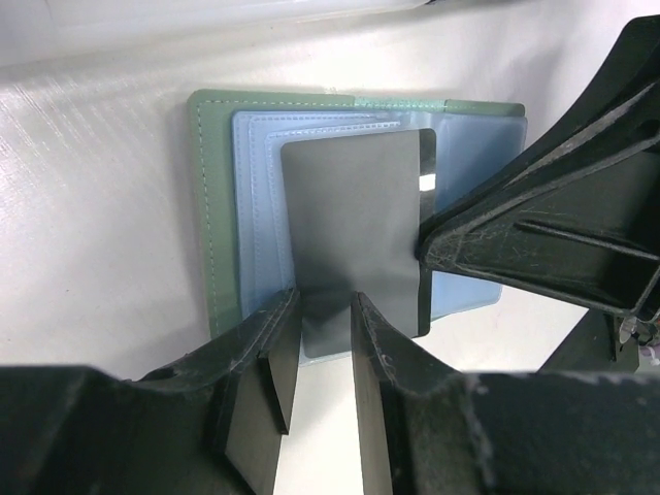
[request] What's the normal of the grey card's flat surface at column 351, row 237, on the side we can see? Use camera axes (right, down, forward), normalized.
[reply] (0.36, 0.27, -0.89)
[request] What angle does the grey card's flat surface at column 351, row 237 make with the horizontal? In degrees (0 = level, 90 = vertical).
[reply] 11°
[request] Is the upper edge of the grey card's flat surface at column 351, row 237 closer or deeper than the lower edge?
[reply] closer
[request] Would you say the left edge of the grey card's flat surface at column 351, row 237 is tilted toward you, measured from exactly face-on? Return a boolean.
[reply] true
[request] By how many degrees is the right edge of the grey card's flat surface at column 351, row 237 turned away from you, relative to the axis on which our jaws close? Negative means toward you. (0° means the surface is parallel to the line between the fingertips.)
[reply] 22
